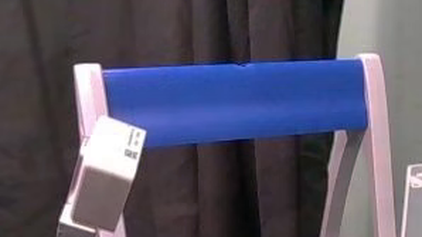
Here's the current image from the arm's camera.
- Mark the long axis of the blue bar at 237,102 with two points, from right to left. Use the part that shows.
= 368,94 and 107,110
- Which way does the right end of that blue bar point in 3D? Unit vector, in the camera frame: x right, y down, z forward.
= (0.94, -0.07, 0.33)
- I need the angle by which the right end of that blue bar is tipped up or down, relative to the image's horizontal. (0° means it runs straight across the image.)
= Up by 4°.
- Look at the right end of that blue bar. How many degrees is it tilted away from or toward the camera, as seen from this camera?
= Away from the camera by 24°.
